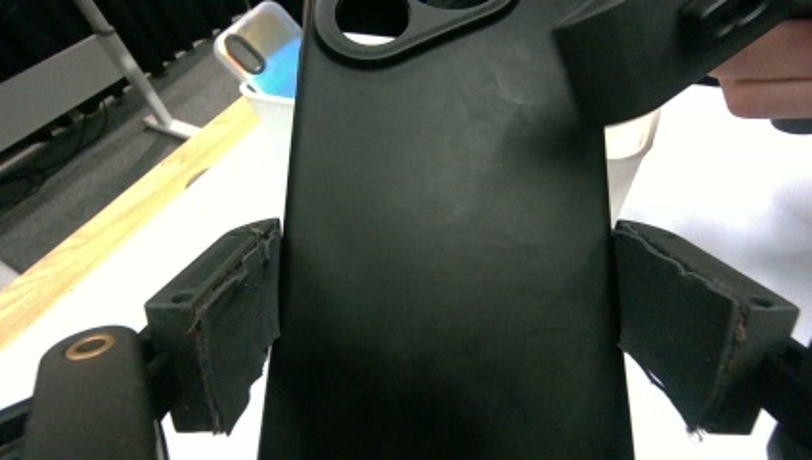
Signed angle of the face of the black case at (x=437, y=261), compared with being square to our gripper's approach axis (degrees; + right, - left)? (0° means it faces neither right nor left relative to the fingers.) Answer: 1
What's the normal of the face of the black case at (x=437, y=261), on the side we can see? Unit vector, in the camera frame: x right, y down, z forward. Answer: (0.02, -0.15, -0.99)
